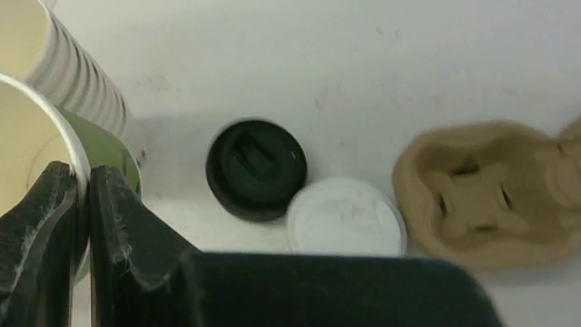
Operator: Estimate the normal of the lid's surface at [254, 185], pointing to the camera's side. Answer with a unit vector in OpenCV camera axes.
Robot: x=0.23, y=-0.21, z=-0.95
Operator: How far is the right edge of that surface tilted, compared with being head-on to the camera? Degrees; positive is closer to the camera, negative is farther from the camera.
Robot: -10
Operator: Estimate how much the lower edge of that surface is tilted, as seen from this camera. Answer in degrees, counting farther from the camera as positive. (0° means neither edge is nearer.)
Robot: -10
